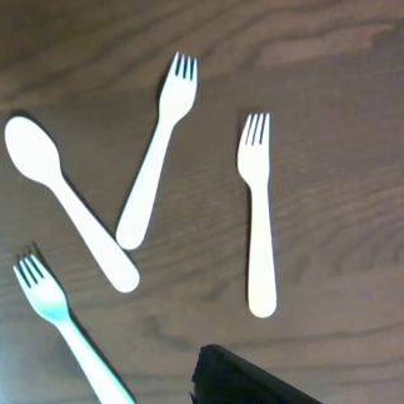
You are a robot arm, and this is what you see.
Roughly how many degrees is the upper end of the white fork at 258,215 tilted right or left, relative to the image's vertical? 3° left
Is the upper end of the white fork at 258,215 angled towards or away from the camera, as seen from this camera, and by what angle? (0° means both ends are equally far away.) 2° towards the camera
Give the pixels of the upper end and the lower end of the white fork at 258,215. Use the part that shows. 252,114 and 264,316
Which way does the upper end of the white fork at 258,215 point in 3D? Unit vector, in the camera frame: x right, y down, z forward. x=-0.07, y=-1.00, z=0.00
